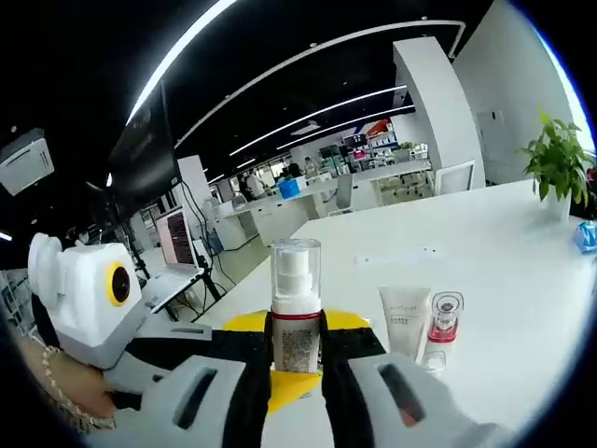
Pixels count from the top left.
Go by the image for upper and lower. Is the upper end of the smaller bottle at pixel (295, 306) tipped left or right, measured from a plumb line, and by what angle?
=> 24° right
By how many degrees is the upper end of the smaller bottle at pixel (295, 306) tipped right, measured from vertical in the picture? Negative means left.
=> 1
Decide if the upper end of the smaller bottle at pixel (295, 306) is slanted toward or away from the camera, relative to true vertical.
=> away
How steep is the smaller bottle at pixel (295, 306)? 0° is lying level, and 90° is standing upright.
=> 63°
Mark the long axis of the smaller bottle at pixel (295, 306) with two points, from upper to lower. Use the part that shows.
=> (296, 239) and (294, 373)
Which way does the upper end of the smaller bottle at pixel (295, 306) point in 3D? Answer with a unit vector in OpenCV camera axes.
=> [0.02, -1.00, 0.06]
